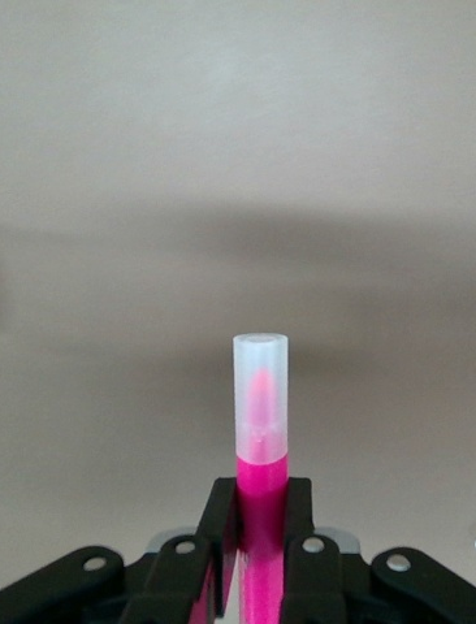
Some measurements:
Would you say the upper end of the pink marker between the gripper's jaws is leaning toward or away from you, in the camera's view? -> toward
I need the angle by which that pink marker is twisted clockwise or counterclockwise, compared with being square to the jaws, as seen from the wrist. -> 3 deg CW
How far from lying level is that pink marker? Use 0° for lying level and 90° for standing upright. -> 14 deg
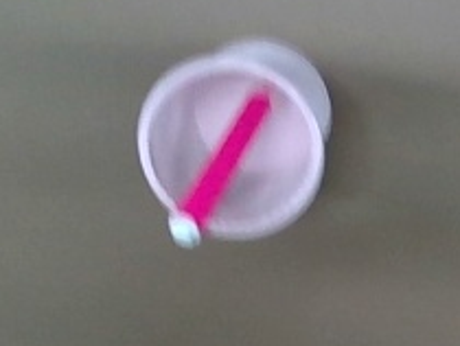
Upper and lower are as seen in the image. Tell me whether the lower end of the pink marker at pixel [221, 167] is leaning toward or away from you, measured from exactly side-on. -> toward
